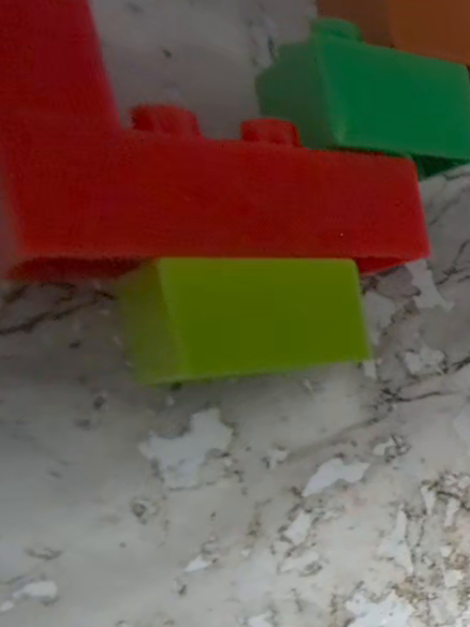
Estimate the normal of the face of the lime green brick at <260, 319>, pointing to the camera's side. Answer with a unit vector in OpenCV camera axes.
[0.27, -0.12, -0.96]
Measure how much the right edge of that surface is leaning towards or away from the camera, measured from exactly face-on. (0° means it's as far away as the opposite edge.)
away from the camera by 17°
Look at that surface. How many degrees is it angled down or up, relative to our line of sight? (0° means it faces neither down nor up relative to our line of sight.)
up by 7°
